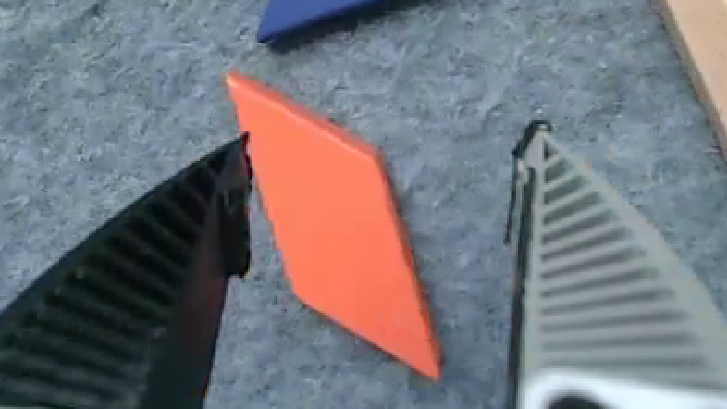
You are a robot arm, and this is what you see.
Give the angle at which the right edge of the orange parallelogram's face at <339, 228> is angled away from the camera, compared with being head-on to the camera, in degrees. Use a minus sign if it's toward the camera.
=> -7
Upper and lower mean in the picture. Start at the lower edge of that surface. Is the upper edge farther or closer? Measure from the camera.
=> Closer
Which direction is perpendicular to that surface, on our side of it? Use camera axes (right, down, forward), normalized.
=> (-0.09, 0.32, -0.94)
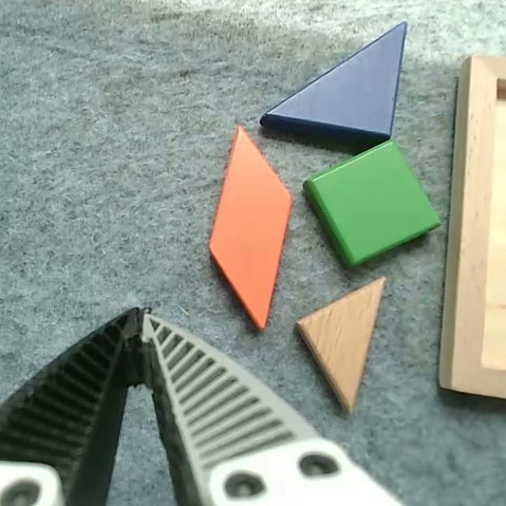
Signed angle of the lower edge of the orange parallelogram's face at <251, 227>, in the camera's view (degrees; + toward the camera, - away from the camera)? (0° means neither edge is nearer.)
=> 12
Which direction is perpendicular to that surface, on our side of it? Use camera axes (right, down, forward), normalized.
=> (0.09, -0.15, -0.98)
